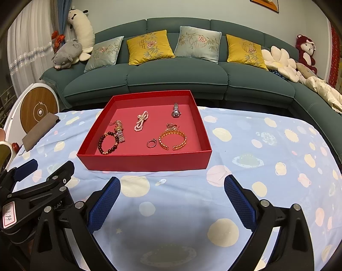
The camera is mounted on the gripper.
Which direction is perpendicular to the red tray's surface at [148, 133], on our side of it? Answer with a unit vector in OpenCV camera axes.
(-0.03, -0.74, -0.67)
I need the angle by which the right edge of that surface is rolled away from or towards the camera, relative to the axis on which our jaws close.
2 deg towards the camera
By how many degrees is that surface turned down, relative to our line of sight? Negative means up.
-49
